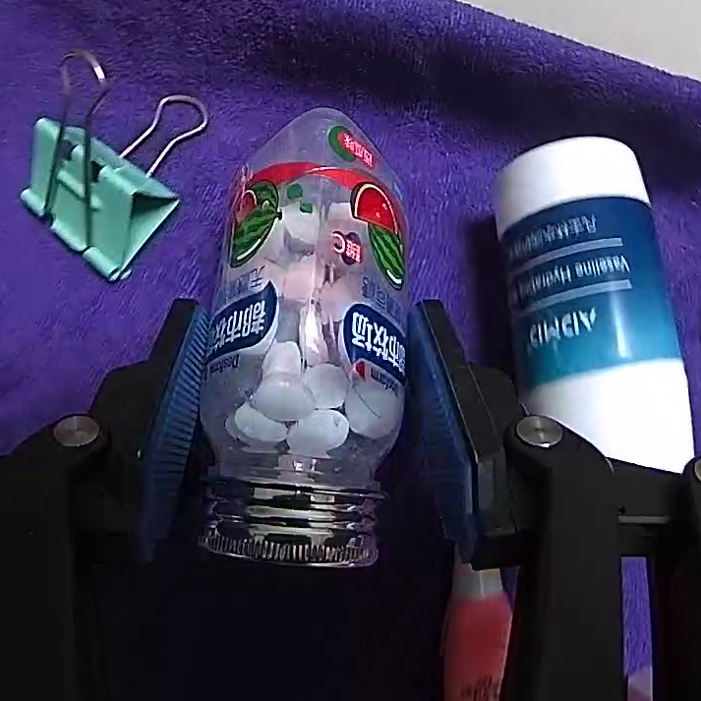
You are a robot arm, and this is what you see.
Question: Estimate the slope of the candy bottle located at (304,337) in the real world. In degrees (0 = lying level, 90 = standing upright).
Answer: 5°

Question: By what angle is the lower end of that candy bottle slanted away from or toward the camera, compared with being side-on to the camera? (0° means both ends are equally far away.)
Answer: toward the camera by 11°

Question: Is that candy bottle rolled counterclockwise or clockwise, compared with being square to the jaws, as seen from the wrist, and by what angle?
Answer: clockwise by 6°

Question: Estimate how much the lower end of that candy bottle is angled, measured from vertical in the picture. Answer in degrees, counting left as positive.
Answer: 5

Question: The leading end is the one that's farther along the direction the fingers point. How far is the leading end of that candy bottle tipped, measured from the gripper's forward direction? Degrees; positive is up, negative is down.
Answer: 49

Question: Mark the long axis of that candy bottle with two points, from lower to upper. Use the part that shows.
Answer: (284,562) and (323,108)

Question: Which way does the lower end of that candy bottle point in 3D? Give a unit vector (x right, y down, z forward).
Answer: (-0.06, 0.99, -0.15)

